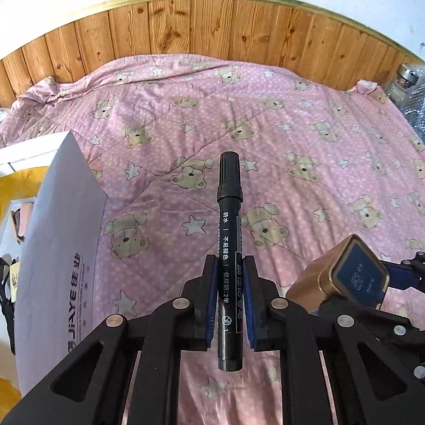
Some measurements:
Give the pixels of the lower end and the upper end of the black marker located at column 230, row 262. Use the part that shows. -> column 230, row 371 and column 230, row 151
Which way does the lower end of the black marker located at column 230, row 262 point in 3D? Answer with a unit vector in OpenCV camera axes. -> x=-0.02, y=0.94, z=-0.35
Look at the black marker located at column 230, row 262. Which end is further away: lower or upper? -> The upper end
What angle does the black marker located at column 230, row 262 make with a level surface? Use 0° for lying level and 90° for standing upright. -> 9 deg
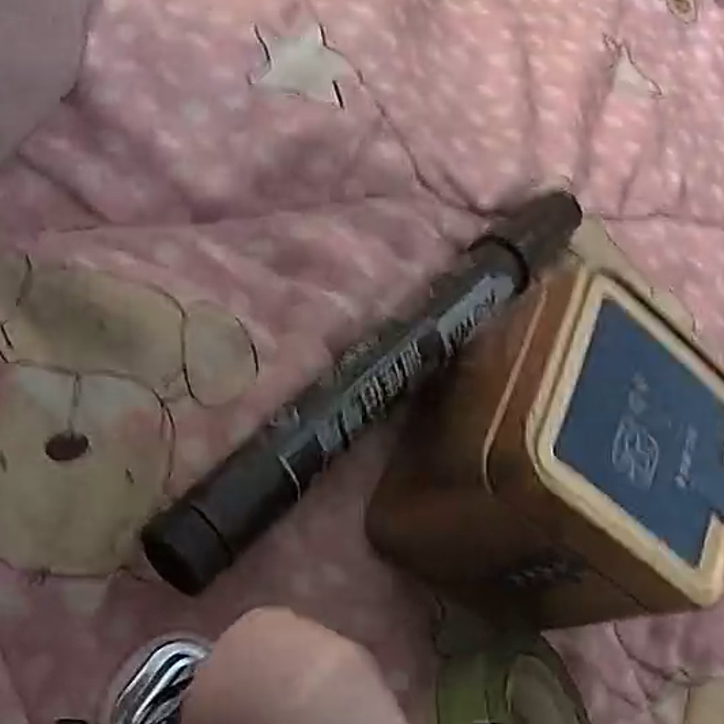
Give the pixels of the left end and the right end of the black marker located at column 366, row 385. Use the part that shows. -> column 159, row 576 and column 573, row 198
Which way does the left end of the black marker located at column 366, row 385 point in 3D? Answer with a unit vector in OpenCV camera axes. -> x=-0.59, y=0.52, z=-0.62
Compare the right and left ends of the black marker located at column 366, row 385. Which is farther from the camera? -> The right end
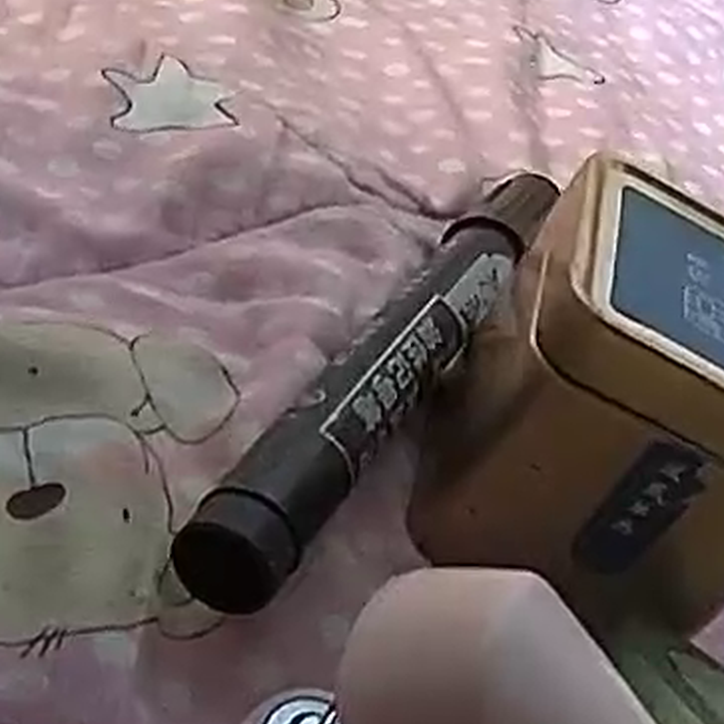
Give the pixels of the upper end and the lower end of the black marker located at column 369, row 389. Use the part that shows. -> column 548, row 183 and column 199, row 604
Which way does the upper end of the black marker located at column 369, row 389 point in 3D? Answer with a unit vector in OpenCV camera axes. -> x=0.38, y=-0.46, z=0.80
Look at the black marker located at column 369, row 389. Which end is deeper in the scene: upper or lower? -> The upper end
